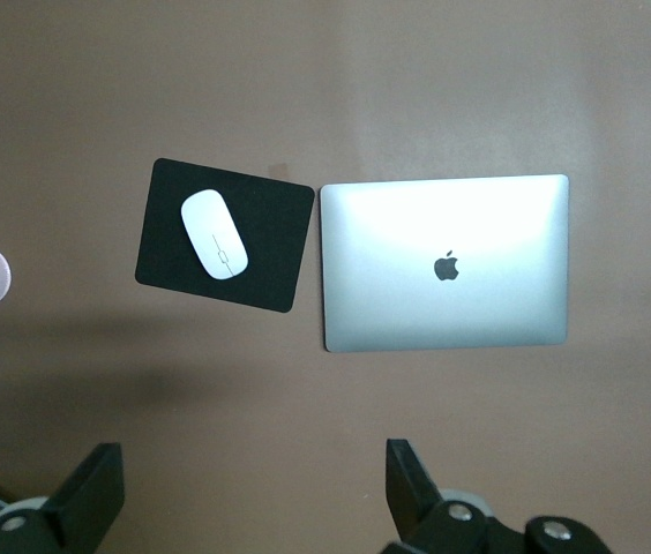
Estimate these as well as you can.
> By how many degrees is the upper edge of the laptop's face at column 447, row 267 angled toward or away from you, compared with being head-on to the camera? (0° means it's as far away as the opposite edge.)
4° toward.
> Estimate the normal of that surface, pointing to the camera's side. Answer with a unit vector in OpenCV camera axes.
[0.05, 0.09, -0.99]
